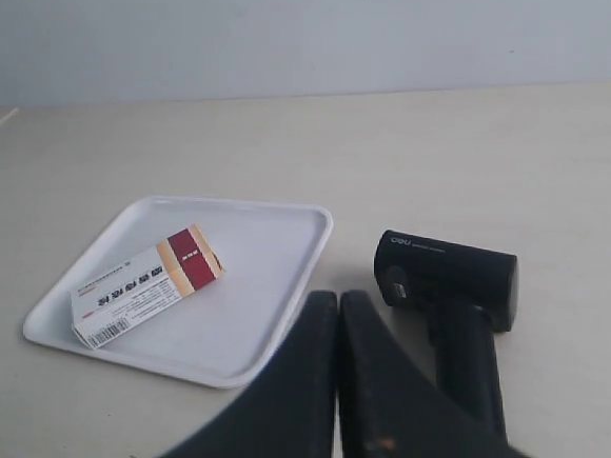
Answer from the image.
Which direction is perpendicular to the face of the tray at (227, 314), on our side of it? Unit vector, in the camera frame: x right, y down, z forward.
x=-0.29, y=-0.70, z=-0.65
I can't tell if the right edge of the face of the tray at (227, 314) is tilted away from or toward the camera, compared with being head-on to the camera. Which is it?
Toward the camera.
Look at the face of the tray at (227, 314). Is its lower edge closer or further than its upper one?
Closer.
